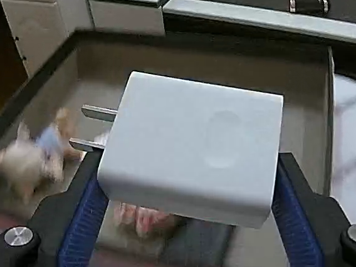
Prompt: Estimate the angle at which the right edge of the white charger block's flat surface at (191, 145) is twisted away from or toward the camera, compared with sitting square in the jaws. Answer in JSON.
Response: {"direction": "none", "degrees": 0}

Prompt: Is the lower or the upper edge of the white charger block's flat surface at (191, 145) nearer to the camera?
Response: the lower edge

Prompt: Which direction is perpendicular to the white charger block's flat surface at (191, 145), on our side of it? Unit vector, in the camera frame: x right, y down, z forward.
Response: [-0.01, -0.52, -0.85]

